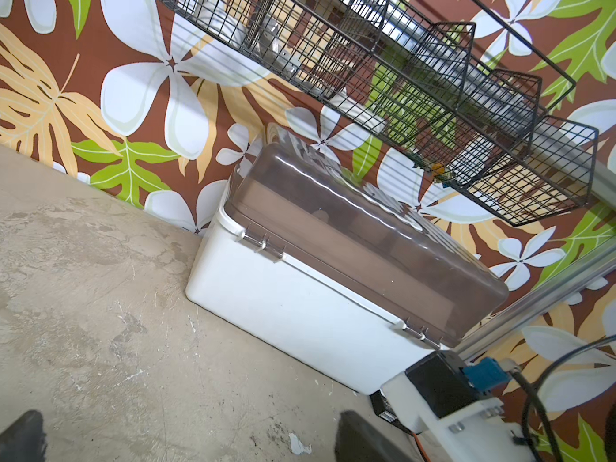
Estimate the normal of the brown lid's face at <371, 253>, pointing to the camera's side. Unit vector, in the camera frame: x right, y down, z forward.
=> x=0.16, y=0.36, z=-0.92
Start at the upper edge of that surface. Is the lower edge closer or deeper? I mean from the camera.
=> deeper
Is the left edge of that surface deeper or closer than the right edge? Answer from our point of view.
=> closer
